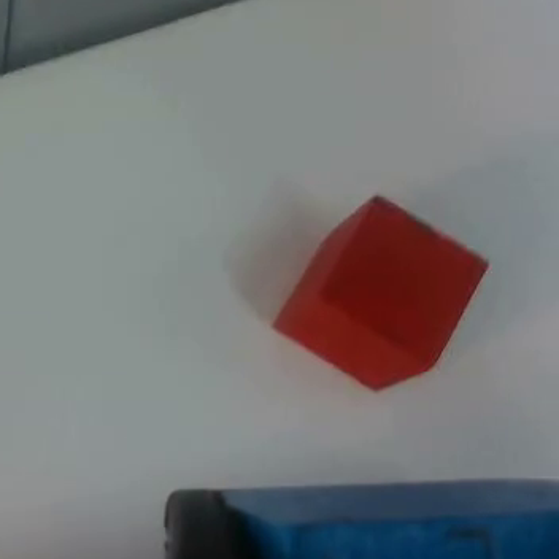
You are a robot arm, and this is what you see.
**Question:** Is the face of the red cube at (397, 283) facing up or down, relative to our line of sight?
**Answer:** up

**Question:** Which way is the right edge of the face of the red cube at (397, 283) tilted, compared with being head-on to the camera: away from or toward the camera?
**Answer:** away from the camera

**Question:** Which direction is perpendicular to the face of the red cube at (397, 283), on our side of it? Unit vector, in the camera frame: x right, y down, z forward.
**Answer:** [0.29, -0.32, -0.90]

